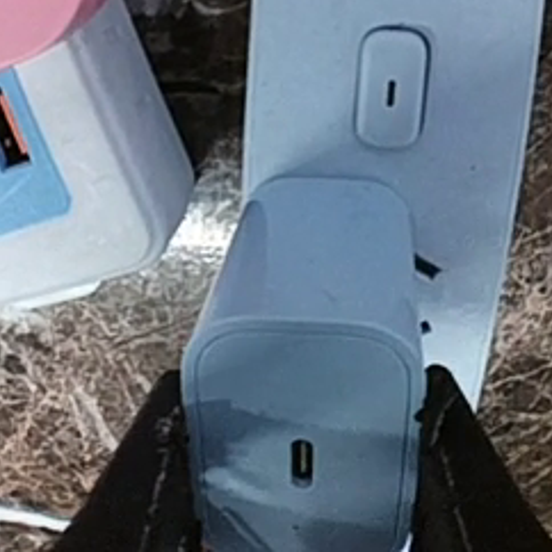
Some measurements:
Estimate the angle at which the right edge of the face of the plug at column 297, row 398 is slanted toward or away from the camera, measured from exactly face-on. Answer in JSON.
{"direction": "toward", "degrees": 6}
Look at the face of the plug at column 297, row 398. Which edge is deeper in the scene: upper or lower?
The lower edge.
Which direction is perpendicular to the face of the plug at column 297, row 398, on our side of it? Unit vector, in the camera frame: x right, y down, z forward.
x=-0.12, y=0.45, z=-0.89
